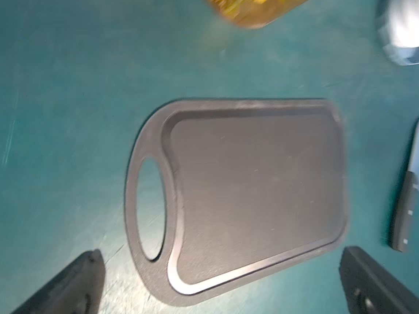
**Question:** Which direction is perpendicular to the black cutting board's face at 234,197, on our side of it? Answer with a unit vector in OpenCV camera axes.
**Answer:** [0.39, 0.12, -0.91]

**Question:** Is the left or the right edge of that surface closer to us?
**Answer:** left

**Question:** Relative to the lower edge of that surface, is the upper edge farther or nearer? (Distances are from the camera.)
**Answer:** nearer

